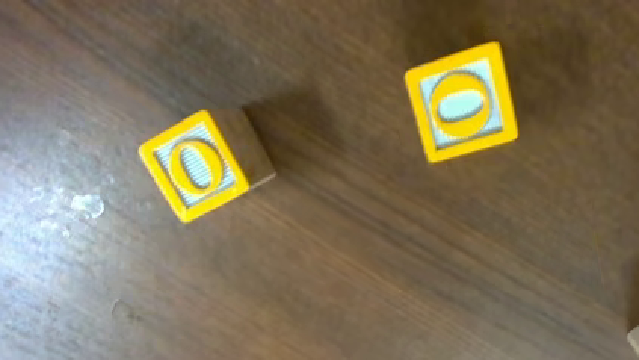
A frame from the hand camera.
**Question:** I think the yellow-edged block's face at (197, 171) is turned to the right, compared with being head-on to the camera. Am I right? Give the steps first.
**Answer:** Normal (right, down, forward): x=-0.22, y=0.18, z=-0.96
Result: no

